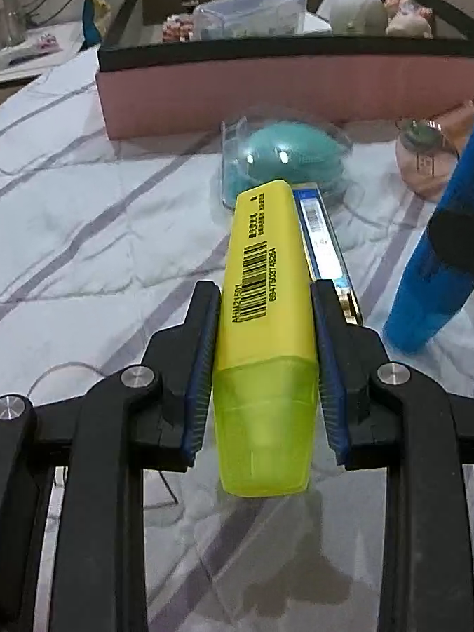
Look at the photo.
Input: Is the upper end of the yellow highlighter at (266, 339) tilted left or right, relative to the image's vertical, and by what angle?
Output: Right by 1°
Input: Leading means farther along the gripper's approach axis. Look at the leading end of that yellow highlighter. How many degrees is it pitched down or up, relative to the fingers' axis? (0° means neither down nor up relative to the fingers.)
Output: Up by 21°
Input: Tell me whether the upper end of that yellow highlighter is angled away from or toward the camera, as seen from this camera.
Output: Away from the camera
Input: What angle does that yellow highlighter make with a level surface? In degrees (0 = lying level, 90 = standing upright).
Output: 2°
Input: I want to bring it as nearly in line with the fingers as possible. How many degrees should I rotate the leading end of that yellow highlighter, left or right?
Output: Turn it left by 2°
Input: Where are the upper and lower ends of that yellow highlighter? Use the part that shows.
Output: (267, 180) and (264, 496)
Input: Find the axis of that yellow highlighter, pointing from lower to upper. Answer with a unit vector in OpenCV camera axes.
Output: (0.05, -0.81, 0.58)
